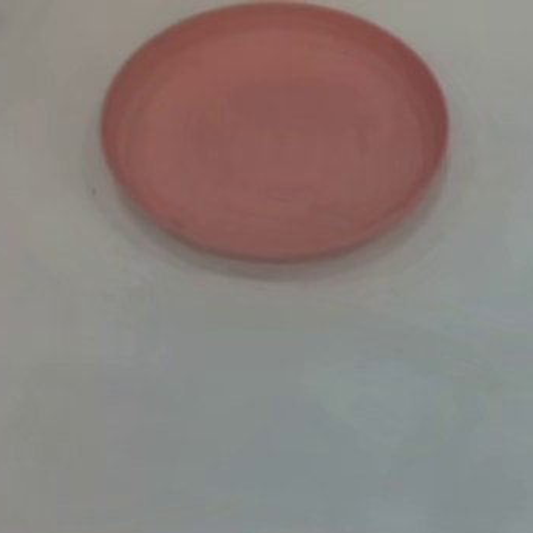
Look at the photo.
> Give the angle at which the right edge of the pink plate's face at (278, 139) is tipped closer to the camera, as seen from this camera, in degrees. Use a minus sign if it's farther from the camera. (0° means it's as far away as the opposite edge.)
3
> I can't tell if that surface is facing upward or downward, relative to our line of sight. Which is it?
upward
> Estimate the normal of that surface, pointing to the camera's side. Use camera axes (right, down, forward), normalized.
x=-0.06, y=-0.59, z=-0.81
